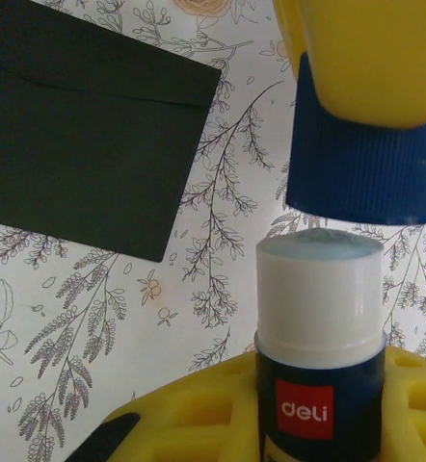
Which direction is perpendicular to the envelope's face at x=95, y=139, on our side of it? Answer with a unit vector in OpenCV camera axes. x=0.05, y=-0.17, z=-0.98
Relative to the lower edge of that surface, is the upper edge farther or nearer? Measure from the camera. farther
